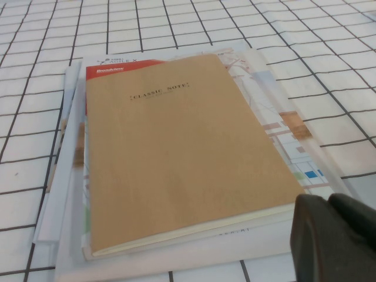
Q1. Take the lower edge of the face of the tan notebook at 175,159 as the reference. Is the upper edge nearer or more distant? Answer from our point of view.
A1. more distant

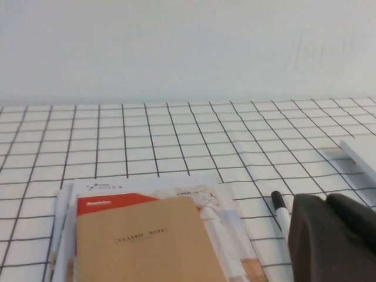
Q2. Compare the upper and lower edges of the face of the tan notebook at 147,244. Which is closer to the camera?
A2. the lower edge

